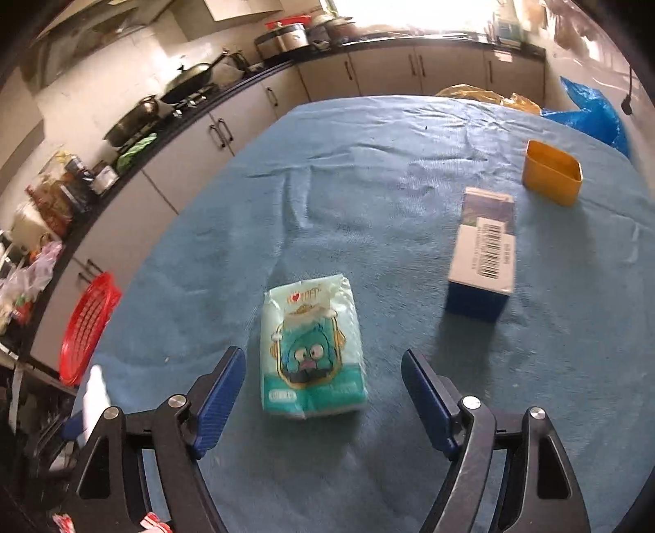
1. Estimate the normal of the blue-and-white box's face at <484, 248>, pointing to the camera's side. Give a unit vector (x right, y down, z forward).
[-0.35, -0.59, -0.73]
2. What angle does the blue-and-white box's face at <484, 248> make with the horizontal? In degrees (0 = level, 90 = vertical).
5°
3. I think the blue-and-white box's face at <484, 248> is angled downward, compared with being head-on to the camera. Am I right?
no
